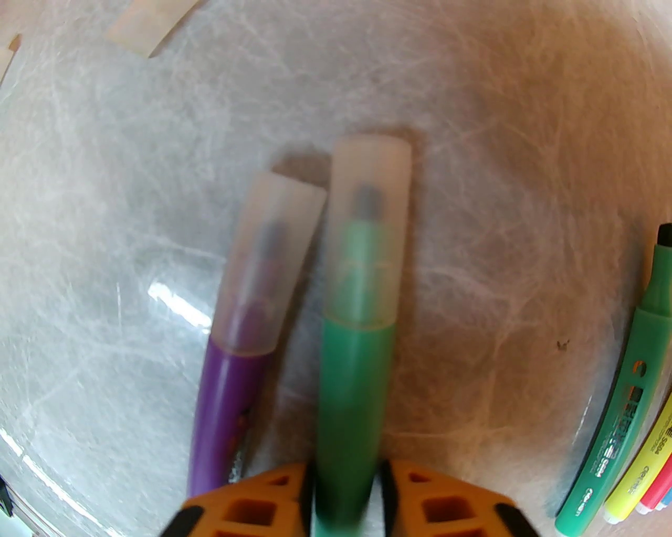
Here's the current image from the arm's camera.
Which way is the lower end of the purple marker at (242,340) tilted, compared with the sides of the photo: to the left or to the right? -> Left.
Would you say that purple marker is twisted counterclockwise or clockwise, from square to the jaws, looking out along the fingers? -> CW.
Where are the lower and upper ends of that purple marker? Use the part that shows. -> (203,501) and (294,179)
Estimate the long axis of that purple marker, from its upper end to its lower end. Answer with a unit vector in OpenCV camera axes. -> (-0.32, 0.95, 0.01)
